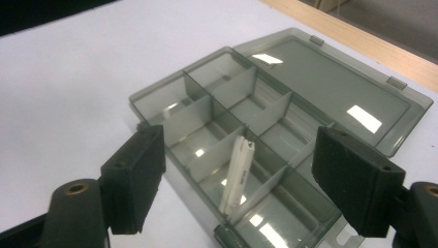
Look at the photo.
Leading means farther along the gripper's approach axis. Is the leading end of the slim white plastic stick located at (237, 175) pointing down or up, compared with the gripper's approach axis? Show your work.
Ends: upper (247, 137); lower (226, 215)
Axis, lower to upper (right, down, forward): x=0.27, y=-0.96, z=0.11
Fingers: x=-0.01, y=-0.31, z=0.95
Result: up
